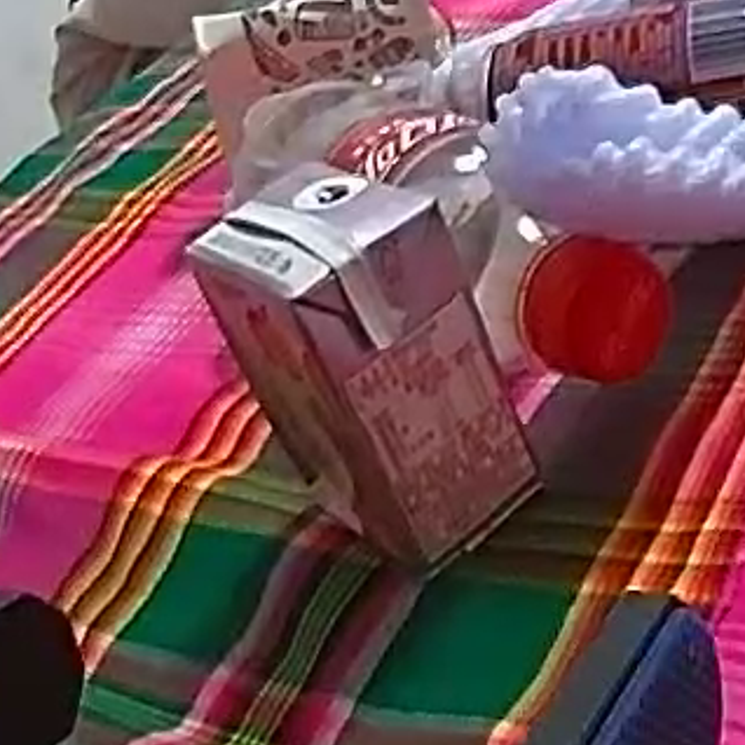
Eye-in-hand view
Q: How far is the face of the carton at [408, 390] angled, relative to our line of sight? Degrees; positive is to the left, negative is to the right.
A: -34
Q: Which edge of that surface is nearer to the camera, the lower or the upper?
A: the upper edge
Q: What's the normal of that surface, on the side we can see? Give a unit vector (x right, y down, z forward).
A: (0.51, 0.26, -0.82)
